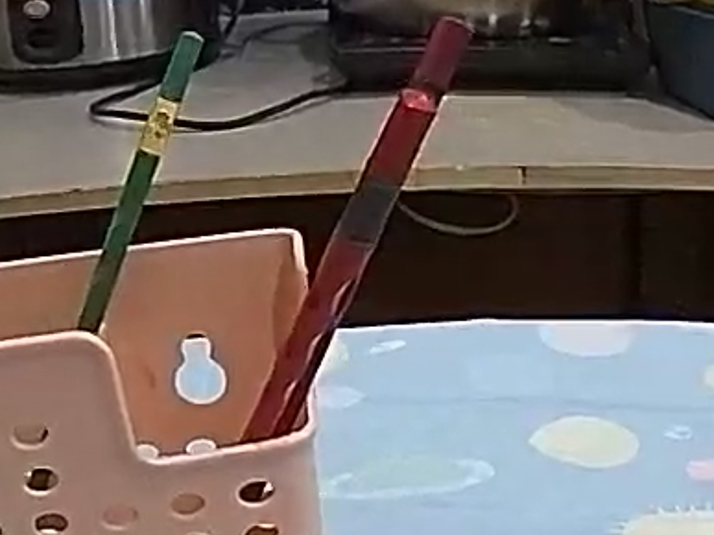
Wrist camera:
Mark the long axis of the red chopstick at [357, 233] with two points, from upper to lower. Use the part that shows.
[456, 19] and [259, 449]
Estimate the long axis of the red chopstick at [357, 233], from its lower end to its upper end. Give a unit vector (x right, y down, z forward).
(0.42, -0.91, -0.09)
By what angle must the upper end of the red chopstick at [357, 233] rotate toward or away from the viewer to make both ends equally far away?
Turn it 4° away from the viewer.
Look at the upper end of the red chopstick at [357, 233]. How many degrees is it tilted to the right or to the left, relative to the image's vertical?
25° to the right.
